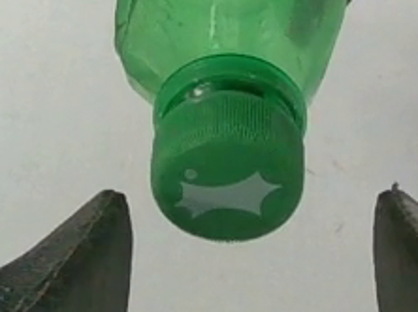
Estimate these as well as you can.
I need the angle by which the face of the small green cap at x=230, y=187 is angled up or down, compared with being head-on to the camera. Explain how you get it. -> Normal (right, down, forward): x=0.04, y=0.59, z=-0.81
Result: down by 38°
